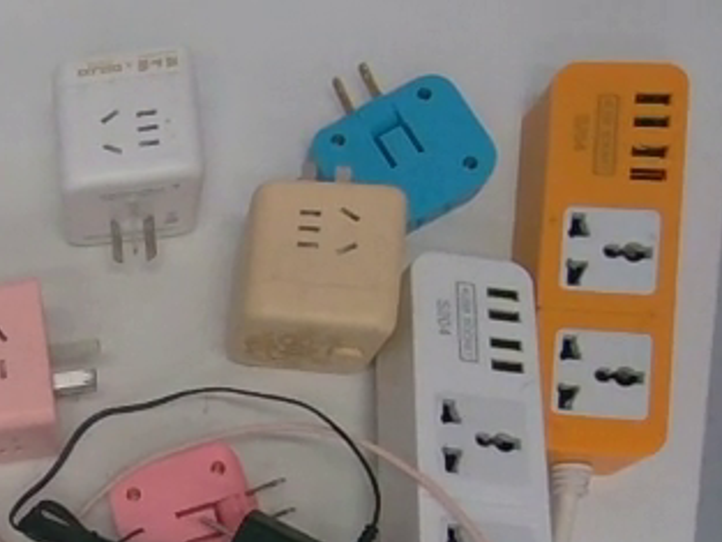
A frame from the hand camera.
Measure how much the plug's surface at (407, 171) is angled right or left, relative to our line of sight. 15 deg right
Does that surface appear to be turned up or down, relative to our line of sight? Up
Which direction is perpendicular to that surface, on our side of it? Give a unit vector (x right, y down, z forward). [0.20, -0.39, -0.90]
